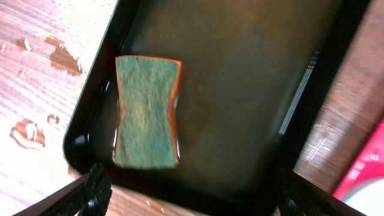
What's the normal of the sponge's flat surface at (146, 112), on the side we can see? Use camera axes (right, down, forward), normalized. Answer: x=0.15, y=0.13, z=-0.98
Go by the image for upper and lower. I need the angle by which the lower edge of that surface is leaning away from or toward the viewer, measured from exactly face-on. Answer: away from the viewer by 9°
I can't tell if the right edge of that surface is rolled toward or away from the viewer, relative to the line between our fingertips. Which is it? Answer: away from the viewer
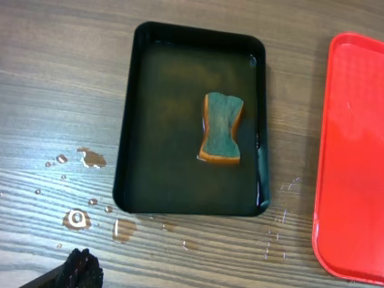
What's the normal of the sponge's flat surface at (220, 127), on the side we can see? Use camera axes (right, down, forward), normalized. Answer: x=0.03, y=-0.30, z=-0.95
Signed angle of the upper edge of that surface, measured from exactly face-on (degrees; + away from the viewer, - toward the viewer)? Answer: 21
